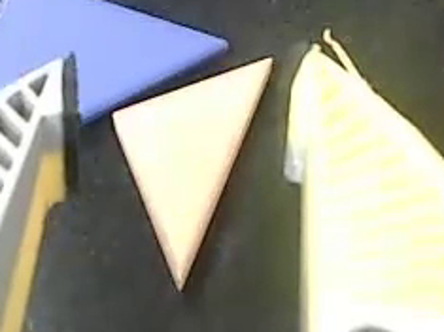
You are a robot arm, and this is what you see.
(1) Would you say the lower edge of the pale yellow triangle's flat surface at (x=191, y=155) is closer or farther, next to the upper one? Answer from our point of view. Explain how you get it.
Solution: Normal (right, down, forward): [0.16, -0.23, -0.96]
Result: Closer
